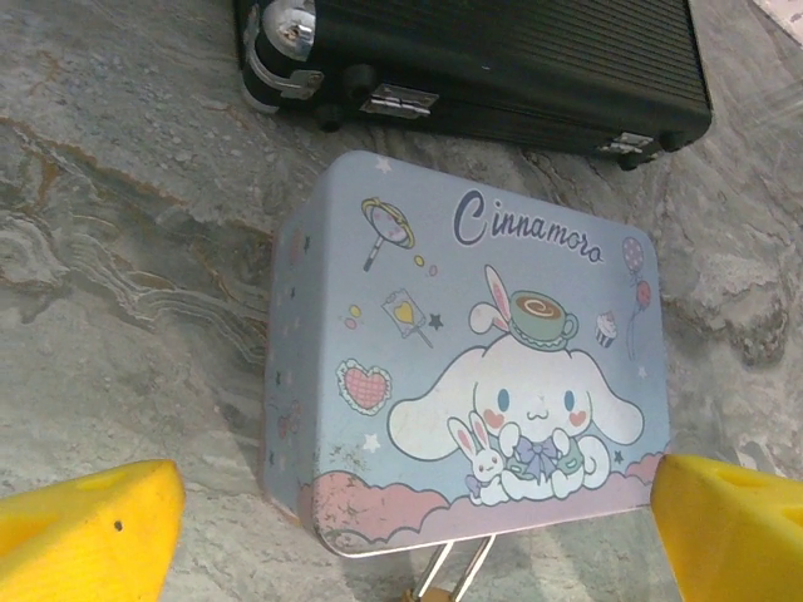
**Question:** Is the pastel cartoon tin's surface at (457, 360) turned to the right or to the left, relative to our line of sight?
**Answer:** Right

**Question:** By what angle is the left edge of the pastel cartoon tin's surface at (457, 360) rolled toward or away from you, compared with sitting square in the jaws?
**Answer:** Toward by 31 deg

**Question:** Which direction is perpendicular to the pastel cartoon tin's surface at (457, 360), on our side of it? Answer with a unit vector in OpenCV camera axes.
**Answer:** x=0.50, y=-0.15, z=-0.86

